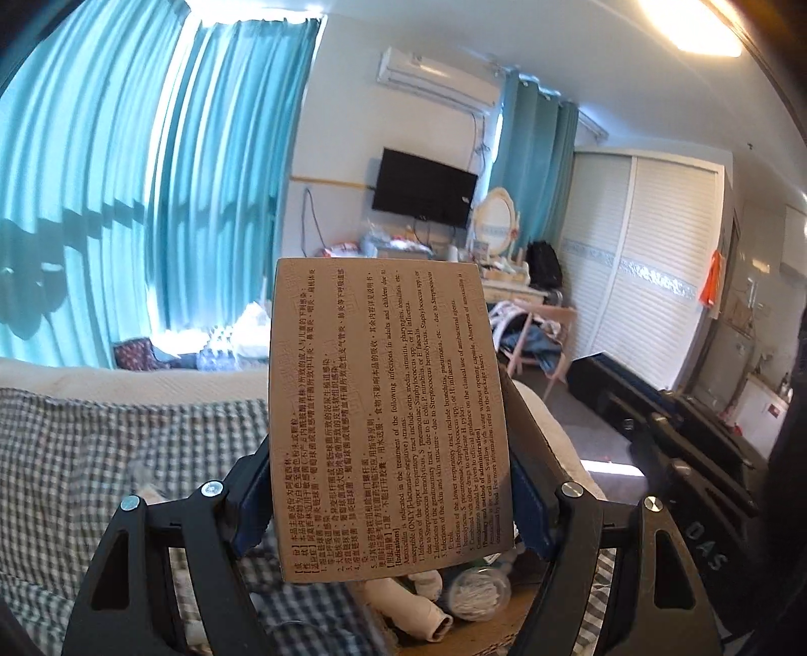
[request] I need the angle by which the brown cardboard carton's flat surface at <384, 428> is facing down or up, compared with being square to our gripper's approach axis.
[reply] 32 deg up
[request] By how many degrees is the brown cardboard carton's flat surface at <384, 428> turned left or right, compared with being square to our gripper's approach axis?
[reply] 11 deg right
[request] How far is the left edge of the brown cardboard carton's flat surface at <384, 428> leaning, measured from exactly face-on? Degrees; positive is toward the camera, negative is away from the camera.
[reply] 9
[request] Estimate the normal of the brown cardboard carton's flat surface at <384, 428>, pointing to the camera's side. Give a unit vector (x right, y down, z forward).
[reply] [0.21, -0.34, -0.92]
